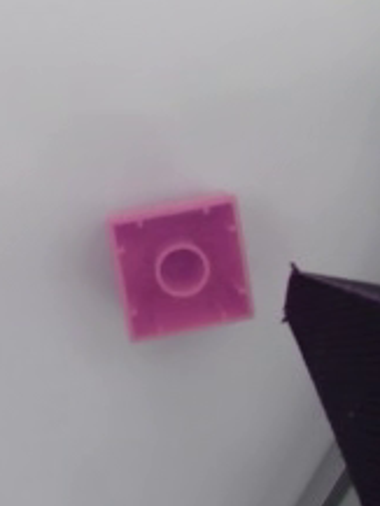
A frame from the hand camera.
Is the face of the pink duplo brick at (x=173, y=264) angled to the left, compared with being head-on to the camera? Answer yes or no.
No
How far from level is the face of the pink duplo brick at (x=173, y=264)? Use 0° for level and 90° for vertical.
17 degrees
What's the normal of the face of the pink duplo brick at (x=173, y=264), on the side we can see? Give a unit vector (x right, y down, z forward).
x=0.35, y=0.01, z=-0.94
